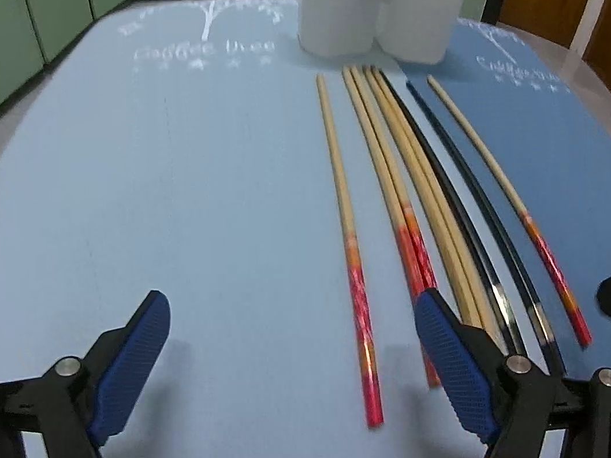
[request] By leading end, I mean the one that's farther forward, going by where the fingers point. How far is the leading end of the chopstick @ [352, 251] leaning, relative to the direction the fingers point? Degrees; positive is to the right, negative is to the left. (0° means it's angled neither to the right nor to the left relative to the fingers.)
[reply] -3
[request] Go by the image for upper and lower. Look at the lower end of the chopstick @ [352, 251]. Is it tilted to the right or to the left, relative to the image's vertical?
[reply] right
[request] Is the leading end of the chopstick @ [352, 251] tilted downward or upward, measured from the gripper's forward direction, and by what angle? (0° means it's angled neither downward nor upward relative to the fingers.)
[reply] 34° up
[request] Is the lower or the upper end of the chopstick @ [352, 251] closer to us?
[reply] lower
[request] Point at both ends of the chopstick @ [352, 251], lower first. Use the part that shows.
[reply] [375, 427] and [319, 74]
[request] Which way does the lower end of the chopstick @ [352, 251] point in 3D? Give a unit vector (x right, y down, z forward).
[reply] [0.06, 0.81, -0.58]
